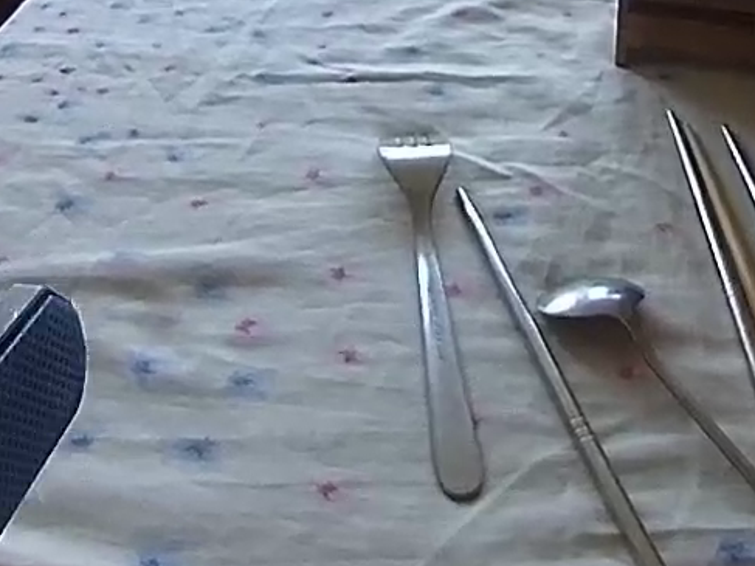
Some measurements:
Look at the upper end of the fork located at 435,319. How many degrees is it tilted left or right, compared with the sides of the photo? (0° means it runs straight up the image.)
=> 8° left
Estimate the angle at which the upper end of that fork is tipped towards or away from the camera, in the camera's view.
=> 47° away
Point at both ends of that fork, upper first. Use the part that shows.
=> 410,137 and 463,500
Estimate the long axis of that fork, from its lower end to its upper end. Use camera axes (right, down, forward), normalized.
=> (-0.05, -0.68, 0.73)
